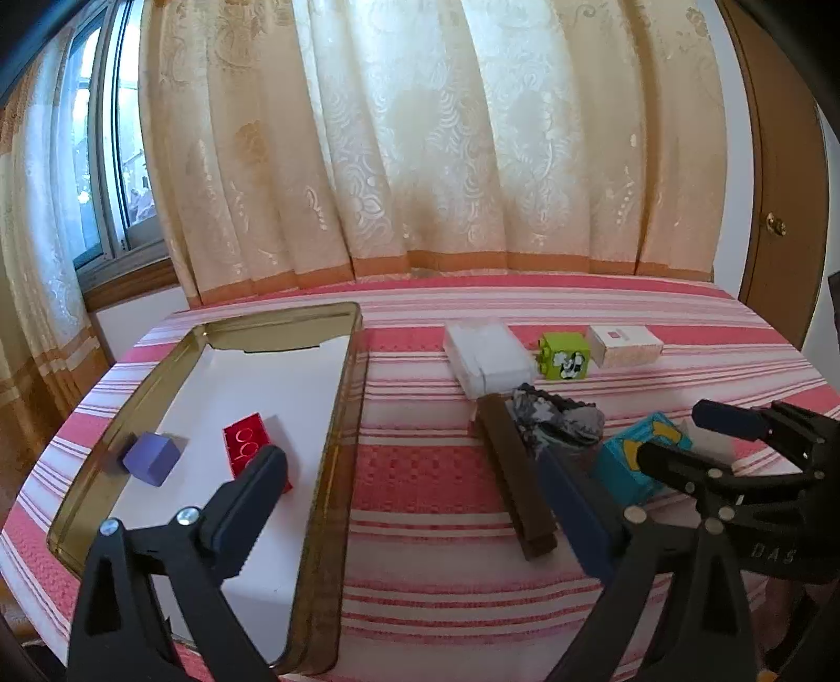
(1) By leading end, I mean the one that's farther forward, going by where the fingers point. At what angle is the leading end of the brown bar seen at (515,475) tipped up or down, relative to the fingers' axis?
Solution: 30° up
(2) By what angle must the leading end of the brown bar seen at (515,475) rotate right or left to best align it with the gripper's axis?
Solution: Turn it 12° right
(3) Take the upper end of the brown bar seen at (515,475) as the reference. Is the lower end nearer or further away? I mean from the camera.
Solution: Nearer
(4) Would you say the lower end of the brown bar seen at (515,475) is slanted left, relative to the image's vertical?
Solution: No
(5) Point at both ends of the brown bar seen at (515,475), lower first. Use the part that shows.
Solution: (543,554) and (483,396)
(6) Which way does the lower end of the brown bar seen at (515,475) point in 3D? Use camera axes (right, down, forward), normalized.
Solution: x=0.21, y=0.66, z=-0.72
